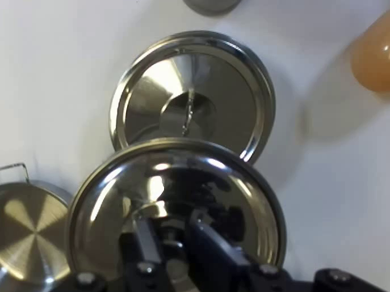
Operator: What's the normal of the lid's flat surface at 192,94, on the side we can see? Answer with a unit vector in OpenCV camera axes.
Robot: (0.05, 0.08, -1.00)
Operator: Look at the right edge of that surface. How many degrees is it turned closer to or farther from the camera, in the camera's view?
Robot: 3° farther from the camera
